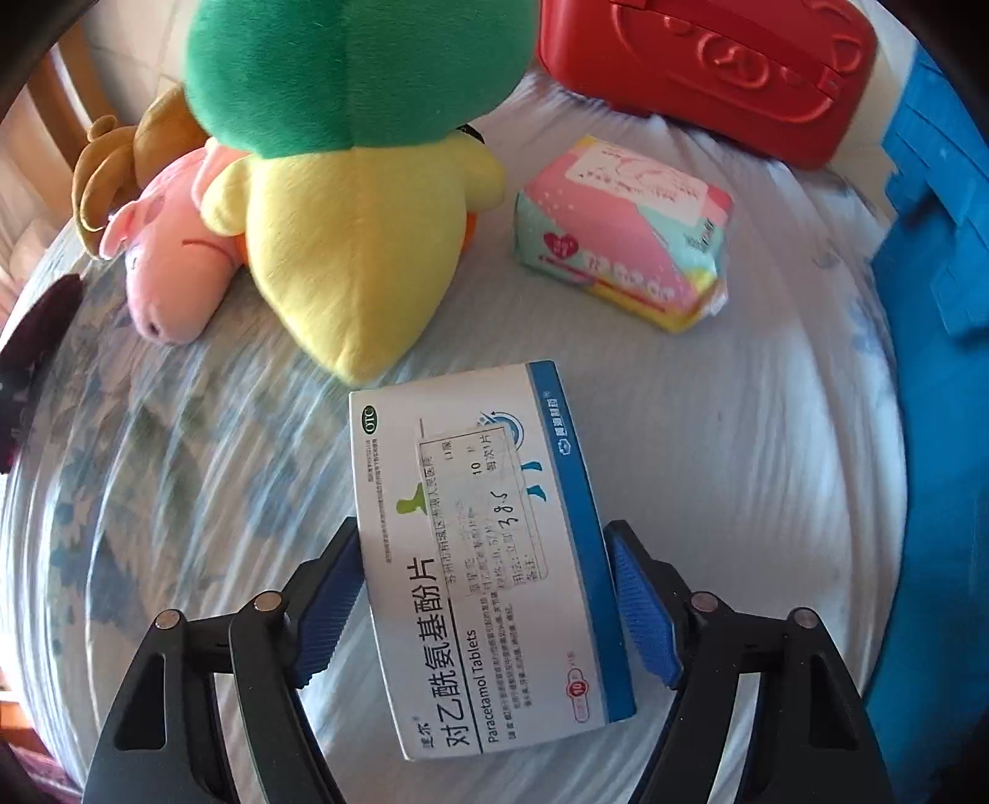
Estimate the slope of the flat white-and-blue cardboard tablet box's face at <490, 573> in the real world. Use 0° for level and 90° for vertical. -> 4°.
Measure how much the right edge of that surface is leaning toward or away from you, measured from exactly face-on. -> 1° toward.
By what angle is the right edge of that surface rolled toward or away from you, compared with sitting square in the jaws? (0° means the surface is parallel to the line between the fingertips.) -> 1° toward.
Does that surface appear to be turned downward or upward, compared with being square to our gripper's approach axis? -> Up.
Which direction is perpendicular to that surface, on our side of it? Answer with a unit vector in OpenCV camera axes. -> [0.00, -0.46, -0.89]
